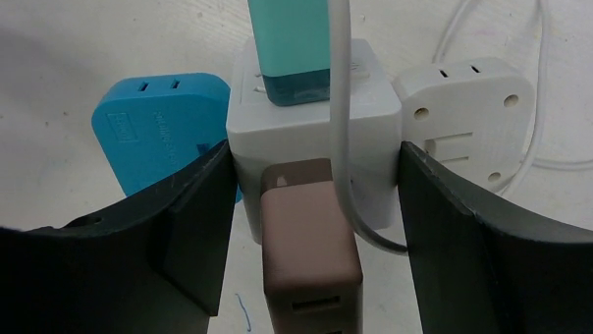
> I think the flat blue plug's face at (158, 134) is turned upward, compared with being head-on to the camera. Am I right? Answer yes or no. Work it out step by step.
Normal (right, down, forward): (0.03, 0.66, -0.75)
Result: No.
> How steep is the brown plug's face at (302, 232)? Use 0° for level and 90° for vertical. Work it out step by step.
Normal (right, down, forward): (-0.19, -0.50, -0.85)
Up: (-0.19, 0.07, -0.98)
Result: 34 deg.
